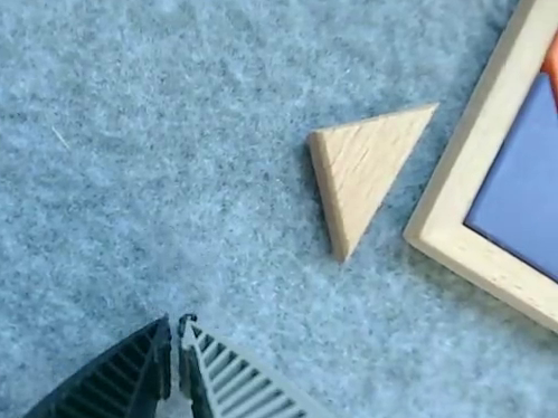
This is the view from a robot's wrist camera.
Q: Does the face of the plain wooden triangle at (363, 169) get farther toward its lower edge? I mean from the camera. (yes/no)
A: no
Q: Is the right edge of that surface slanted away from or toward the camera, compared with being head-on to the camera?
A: away from the camera
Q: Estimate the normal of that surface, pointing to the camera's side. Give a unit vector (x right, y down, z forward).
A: [0.30, -0.08, -0.95]
